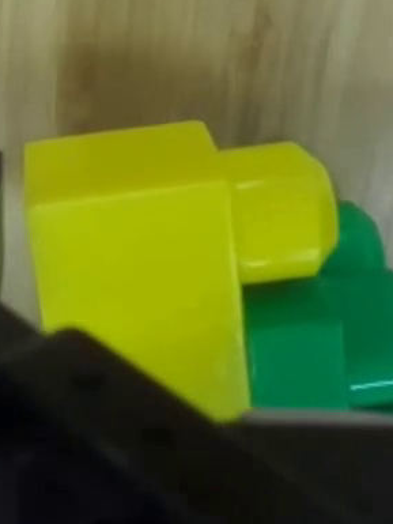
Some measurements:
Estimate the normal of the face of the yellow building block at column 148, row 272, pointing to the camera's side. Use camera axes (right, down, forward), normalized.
[0.18, 0.46, -0.87]

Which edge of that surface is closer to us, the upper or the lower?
upper

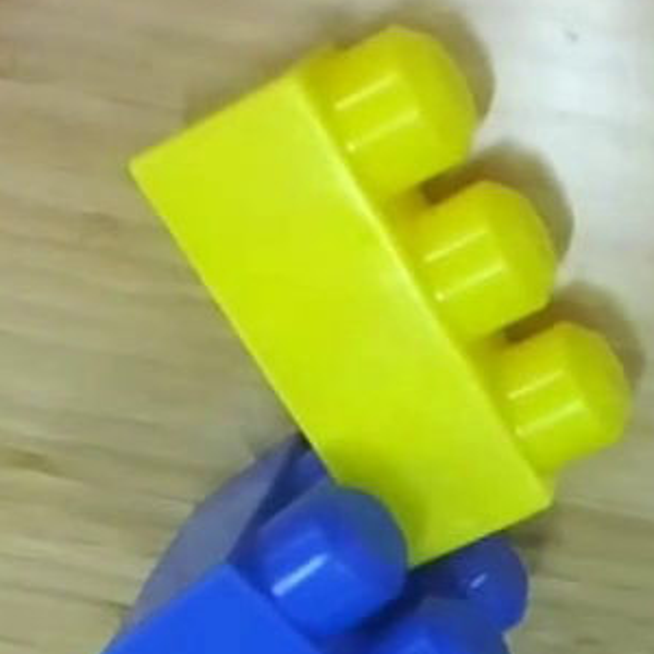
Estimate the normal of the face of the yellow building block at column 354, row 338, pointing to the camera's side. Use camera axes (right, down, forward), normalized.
[-0.23, 0.35, -0.91]

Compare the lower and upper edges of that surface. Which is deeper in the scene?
lower

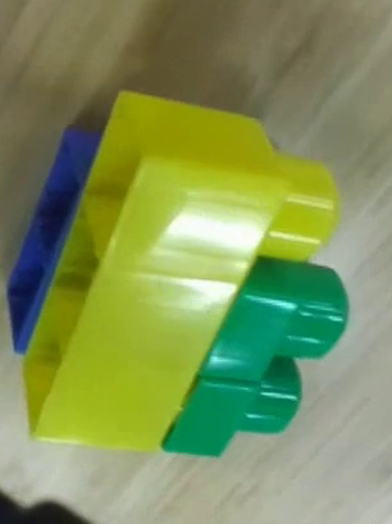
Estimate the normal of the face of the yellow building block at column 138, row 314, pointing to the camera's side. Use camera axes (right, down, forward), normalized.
[0.23, 0.61, -0.76]

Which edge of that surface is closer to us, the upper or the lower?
upper

